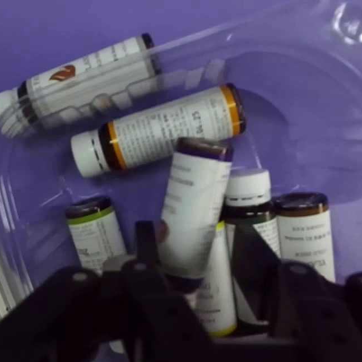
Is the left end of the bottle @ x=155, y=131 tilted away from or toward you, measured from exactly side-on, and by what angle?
away by 2°
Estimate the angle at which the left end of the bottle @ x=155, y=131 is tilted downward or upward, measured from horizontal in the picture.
down by 20°
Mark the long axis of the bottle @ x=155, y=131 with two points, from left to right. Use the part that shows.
x=75, y=161 and x=240, y=100
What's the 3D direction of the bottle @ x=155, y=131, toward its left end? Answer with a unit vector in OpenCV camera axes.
(-0.94, 0.33, 0.01)
